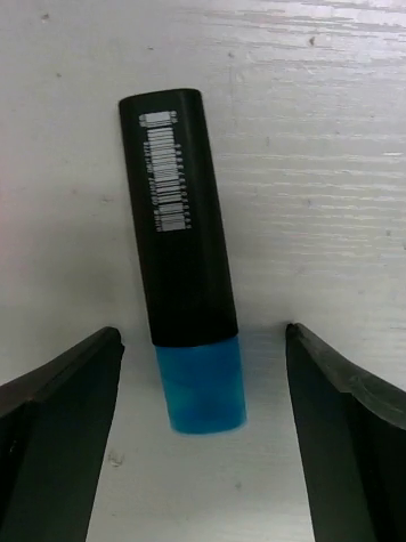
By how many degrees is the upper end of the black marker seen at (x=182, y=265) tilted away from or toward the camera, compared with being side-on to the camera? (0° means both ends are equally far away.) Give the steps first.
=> Ends: upper (x=155, y=92); lower (x=210, y=433)
Axis, lower to upper (right, down, forward): [-0.15, -0.97, -0.19]
Result: Toward by 11 degrees.
